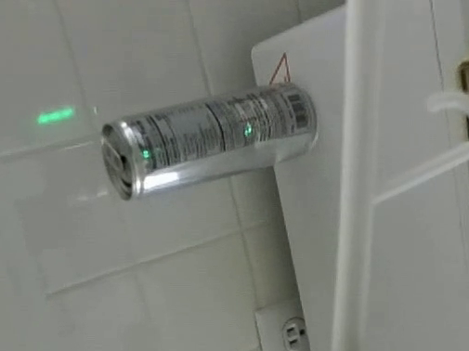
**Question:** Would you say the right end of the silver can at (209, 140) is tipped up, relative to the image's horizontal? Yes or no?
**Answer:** yes

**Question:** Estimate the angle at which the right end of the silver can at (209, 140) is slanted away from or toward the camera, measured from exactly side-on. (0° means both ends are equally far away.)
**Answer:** away by 27 degrees

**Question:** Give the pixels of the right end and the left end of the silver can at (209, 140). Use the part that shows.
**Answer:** (315, 114) and (105, 166)

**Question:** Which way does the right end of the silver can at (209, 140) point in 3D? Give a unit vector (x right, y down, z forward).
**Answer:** (0.85, -0.23, 0.47)

